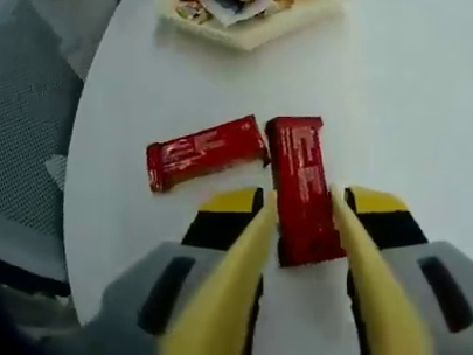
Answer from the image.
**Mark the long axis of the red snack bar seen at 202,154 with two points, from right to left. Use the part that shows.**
261,134 and 144,171

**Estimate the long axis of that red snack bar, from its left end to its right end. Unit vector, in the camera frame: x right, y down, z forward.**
(0.93, -0.32, -0.19)

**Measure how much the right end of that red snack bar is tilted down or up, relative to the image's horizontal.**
Up by 17 degrees

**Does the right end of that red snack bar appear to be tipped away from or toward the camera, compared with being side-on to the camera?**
Toward the camera

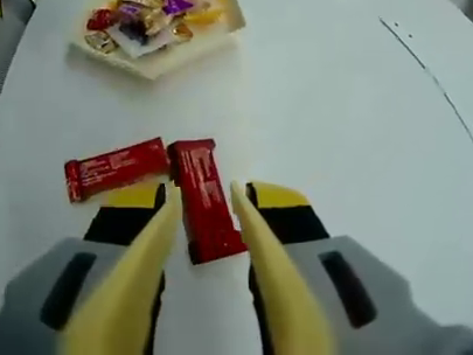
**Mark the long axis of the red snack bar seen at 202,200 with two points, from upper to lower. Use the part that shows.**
188,139 and 218,259

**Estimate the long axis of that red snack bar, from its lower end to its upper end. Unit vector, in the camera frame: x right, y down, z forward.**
(-0.29, -0.92, 0.27)

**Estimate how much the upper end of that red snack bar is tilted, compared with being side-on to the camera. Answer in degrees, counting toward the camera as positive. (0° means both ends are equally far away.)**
-13

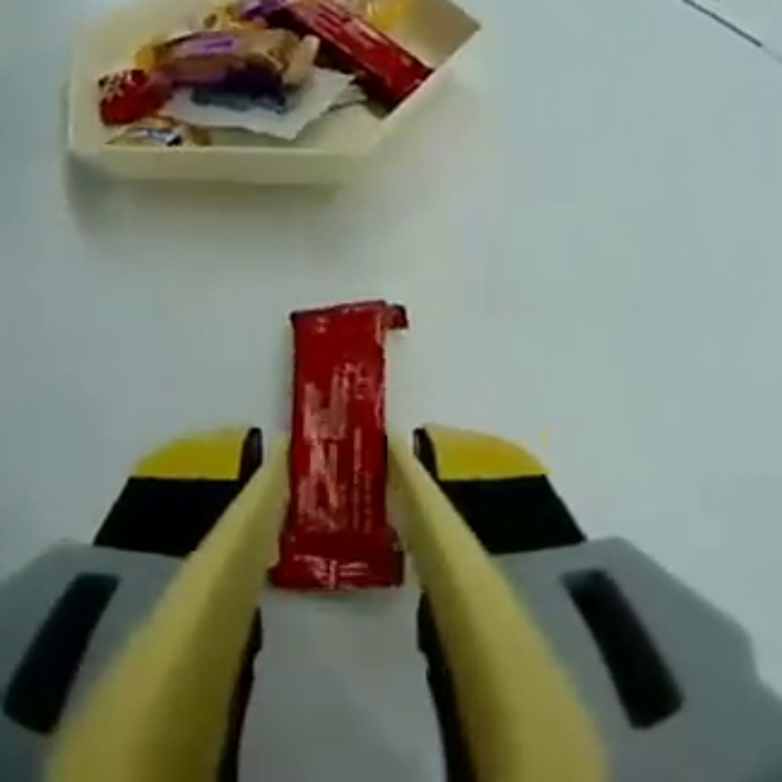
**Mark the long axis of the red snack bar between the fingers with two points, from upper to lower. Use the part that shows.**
340,300 and 336,590

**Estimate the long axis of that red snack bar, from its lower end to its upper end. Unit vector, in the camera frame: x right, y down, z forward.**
(-0.03, -0.97, 0.24)

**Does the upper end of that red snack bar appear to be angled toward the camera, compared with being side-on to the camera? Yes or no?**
No

